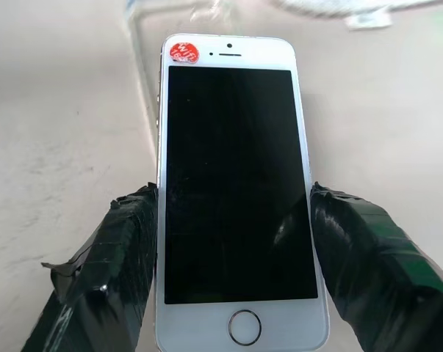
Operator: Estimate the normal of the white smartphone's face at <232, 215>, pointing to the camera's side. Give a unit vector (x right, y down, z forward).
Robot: [0.11, -0.32, -0.94]
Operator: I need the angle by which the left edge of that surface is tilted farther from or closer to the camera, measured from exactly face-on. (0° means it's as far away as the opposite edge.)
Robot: 9° closer.
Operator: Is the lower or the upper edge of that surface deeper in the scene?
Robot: Upper.
